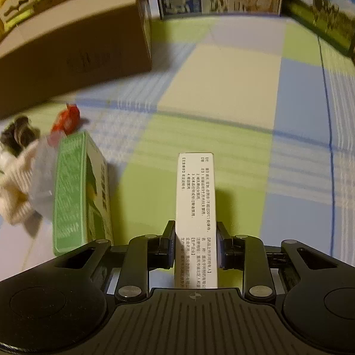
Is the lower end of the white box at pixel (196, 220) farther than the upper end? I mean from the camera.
No

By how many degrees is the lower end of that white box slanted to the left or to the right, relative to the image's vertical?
1 deg left

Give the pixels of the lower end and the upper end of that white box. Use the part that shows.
(194, 288) and (198, 152)

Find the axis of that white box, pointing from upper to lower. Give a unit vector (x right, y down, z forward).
[-0.07, 0.85, -0.53]

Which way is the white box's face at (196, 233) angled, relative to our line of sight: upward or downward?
Up

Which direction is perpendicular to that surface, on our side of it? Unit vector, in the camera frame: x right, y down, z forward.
[-0.13, -0.53, -0.84]

